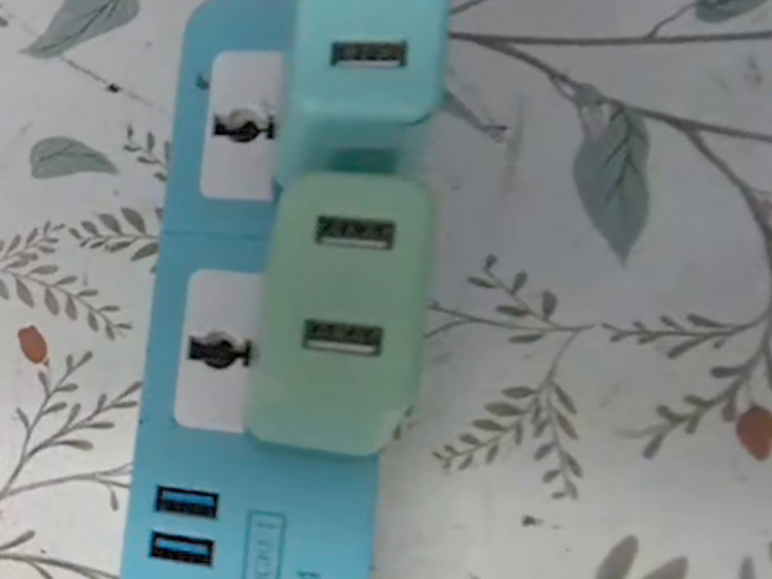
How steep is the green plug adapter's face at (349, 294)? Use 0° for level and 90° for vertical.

2 degrees

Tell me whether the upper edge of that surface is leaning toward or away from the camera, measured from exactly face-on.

Away

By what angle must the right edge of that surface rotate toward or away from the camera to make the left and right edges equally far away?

Turn it 8 degrees toward the camera

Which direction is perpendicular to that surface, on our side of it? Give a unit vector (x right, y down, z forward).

[0.16, -0.30, -0.94]

